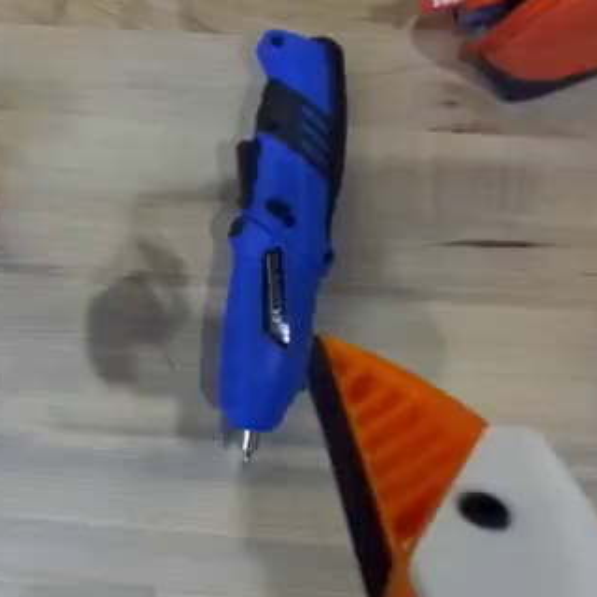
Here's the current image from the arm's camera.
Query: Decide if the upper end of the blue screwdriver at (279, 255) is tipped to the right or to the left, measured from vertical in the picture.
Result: to the right
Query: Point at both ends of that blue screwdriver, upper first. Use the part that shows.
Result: (315, 32) and (247, 460)
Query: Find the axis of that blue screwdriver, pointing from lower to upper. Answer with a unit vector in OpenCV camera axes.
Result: x=0.15, y=-0.99, z=-0.01
